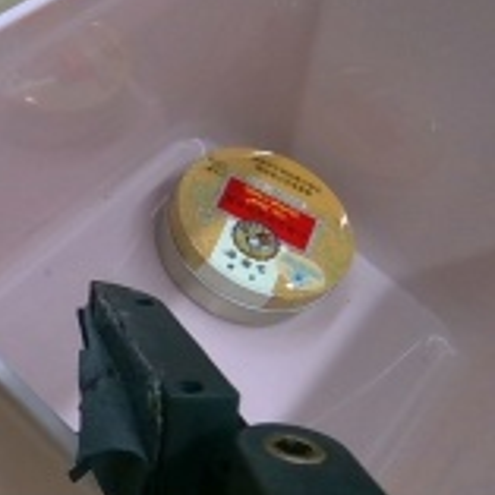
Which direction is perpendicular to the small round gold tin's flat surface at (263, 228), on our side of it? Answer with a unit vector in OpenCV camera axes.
(0.42, -0.52, -0.75)

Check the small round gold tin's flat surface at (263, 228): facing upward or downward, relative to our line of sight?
upward

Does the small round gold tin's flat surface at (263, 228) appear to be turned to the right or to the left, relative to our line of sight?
to the right

